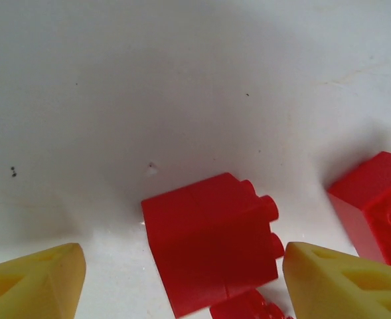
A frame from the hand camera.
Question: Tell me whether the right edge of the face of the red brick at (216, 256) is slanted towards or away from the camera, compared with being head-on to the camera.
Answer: away from the camera

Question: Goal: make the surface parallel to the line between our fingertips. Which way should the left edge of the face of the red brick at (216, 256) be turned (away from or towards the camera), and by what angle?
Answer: turn it away from the camera by 12°

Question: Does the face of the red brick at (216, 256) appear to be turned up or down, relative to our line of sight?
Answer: down

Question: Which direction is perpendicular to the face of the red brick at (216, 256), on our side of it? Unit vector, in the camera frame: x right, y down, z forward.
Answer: [0.25, 0.23, -0.94]

